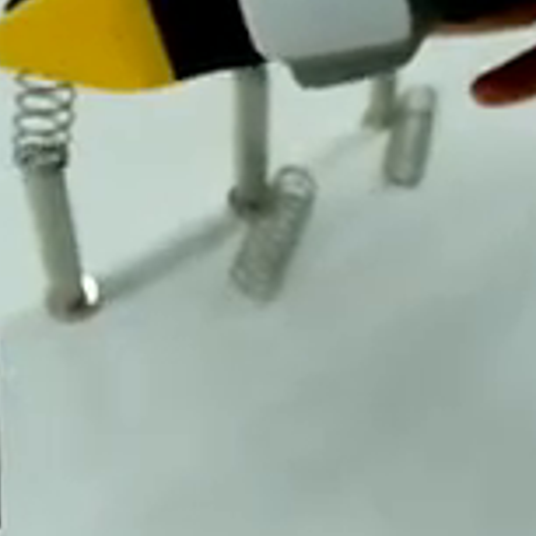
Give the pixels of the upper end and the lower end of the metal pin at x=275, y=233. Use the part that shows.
x=303, y=170 and x=246, y=296
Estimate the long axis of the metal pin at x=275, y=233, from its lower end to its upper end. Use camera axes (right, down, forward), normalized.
[0.30, -0.68, 0.67]
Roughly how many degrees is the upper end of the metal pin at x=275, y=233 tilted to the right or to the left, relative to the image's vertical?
Right by 25 deg.
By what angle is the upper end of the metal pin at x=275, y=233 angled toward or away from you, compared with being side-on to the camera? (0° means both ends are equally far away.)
Away by 45 deg.
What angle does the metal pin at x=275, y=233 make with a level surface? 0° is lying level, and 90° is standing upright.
0 deg.
